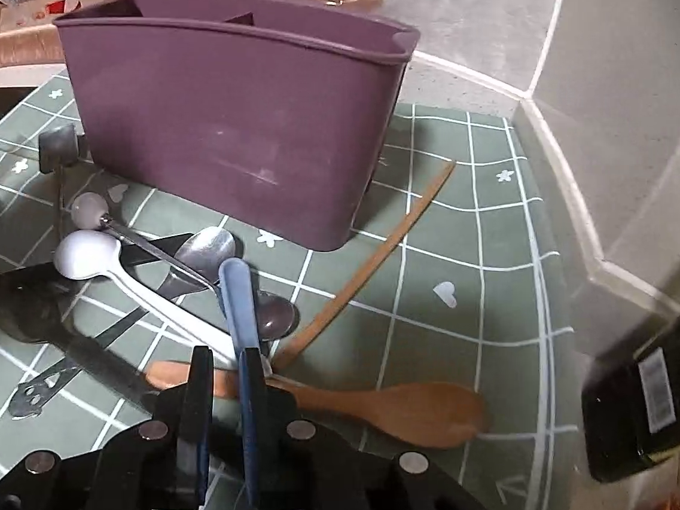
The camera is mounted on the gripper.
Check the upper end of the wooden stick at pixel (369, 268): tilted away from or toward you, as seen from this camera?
Away.
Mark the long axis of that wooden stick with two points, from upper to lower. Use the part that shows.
(454, 162) and (274, 368)
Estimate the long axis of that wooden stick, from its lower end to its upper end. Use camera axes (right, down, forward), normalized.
[0.57, -0.56, 0.60]
